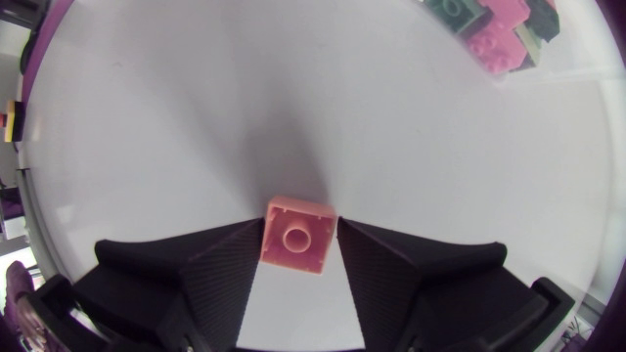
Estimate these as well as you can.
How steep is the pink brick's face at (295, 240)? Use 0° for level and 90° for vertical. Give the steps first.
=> Normal (right, down, forward): (-0.01, 0.09, -1.00)
Up: (-0.03, 0.10, -0.99)
Result: 1 deg
